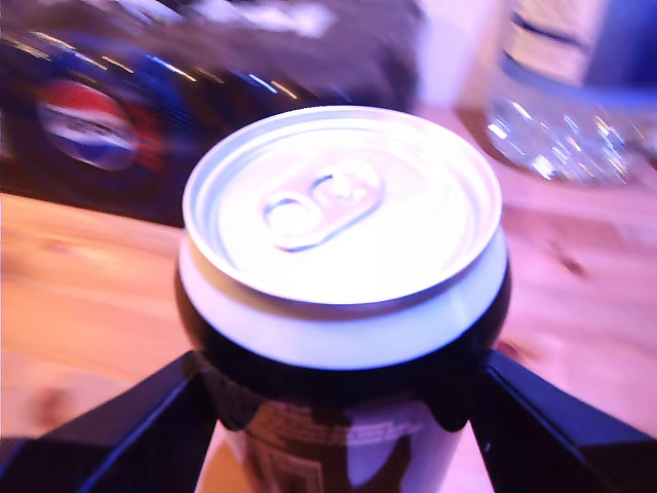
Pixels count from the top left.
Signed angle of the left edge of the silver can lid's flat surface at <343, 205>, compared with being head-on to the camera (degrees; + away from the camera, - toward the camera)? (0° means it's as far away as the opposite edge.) 2
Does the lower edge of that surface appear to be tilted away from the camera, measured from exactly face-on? No
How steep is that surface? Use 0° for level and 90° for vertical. 7 deg
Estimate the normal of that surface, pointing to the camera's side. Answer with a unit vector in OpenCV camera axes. x=-0.04, y=-0.69, z=-0.72
